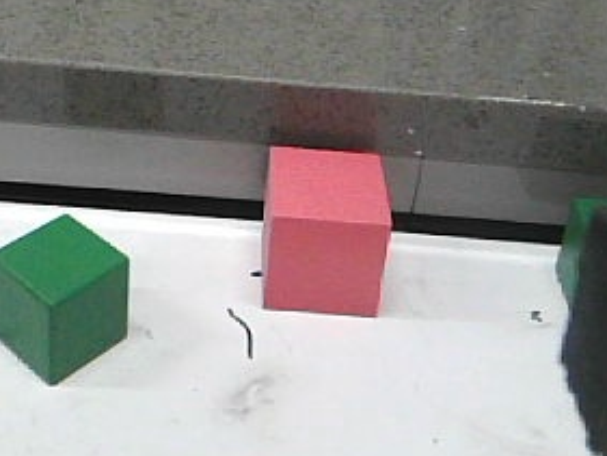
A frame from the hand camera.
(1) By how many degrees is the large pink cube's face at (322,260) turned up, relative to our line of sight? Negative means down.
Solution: -42
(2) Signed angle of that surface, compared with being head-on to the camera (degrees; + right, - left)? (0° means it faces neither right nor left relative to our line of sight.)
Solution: 2
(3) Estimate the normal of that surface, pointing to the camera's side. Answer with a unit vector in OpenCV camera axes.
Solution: (0.02, 0.64, -0.77)
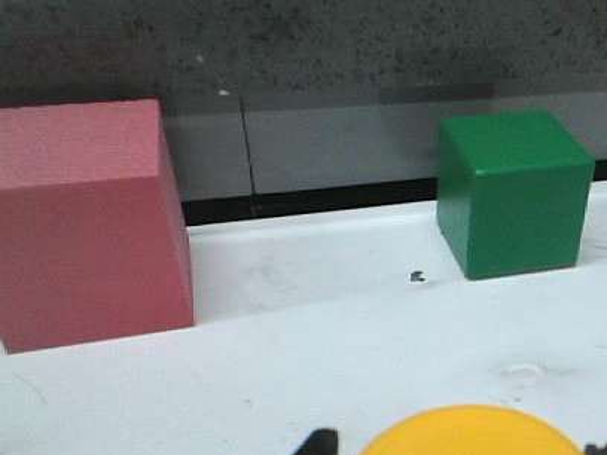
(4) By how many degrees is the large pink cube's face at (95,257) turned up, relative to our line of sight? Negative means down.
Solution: -34
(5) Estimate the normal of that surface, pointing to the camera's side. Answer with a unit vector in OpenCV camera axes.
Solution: (0.12, 0.52, -0.84)
